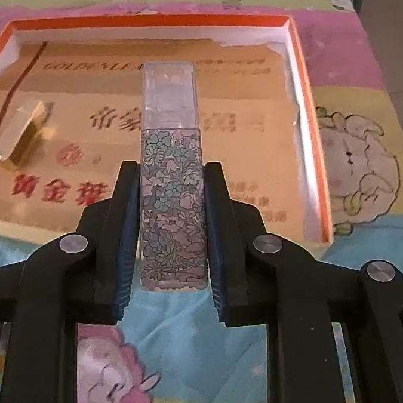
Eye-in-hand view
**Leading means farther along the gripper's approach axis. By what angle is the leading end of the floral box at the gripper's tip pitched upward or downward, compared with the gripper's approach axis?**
Upward by 38°

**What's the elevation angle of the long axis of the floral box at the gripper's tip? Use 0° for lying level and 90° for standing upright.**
10°

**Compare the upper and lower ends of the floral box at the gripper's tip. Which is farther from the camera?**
The upper end

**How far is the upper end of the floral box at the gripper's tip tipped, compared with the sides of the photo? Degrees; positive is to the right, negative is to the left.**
-3

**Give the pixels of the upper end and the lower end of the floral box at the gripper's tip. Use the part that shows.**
(165,61) and (176,291)

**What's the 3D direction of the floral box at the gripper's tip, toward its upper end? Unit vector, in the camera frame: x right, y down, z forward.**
x=-0.08, y=-0.95, z=0.30

